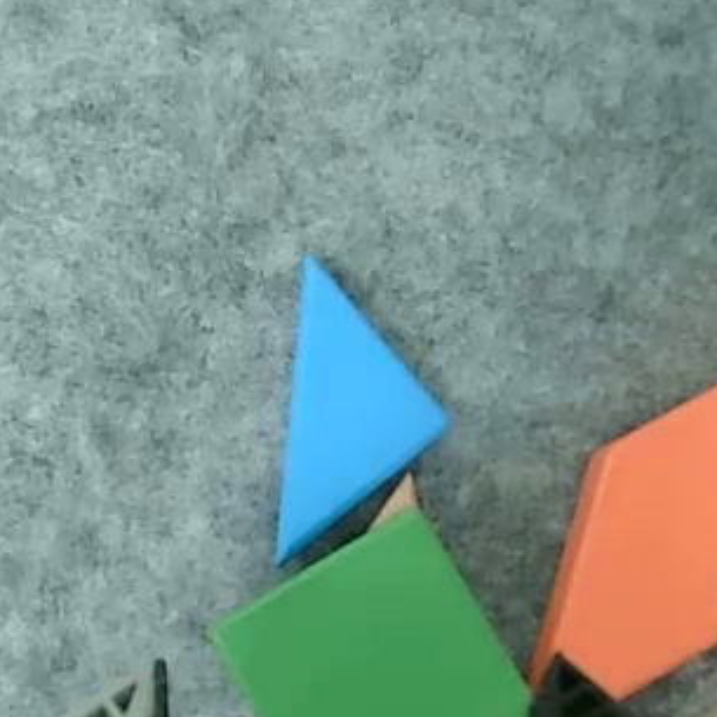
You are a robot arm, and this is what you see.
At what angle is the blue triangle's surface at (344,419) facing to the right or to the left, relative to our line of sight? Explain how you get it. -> Normal (right, down, forward): (0.07, -0.20, -0.98)
Result: 3° to the right.
